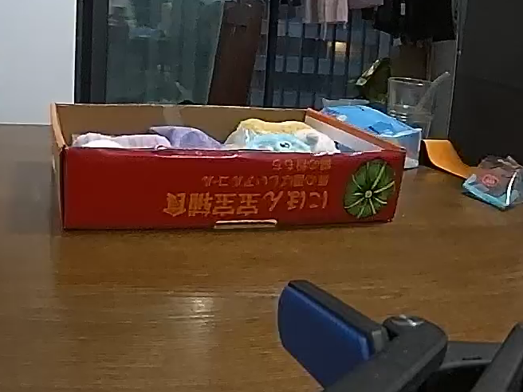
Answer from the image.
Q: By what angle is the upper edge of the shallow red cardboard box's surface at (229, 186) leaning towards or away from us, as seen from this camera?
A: 18° towards
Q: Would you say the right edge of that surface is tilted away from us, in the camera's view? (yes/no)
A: yes
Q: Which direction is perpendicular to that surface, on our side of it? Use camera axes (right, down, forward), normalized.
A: (0.32, 0.32, -0.89)
